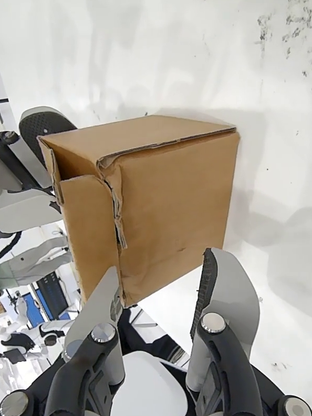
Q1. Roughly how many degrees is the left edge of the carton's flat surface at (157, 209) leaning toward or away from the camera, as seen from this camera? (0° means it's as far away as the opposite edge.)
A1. Toward the camera by 34 deg

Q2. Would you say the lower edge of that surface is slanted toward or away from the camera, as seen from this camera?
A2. Away from the camera

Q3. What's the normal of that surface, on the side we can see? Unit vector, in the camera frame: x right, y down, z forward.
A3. (0.51, 0.36, -0.78)

